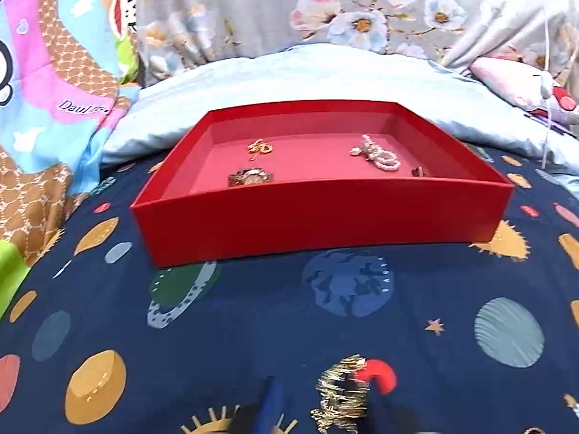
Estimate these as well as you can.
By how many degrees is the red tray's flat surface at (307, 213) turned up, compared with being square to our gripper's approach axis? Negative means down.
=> -37
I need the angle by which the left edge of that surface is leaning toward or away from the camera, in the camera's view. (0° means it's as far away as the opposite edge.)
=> toward by 7°
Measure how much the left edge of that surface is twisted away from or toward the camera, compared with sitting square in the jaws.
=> toward by 7°
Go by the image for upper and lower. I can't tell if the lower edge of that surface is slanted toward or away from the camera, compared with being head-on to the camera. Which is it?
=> away
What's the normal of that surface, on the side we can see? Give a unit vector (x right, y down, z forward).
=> [0.05, 0.57, -0.82]
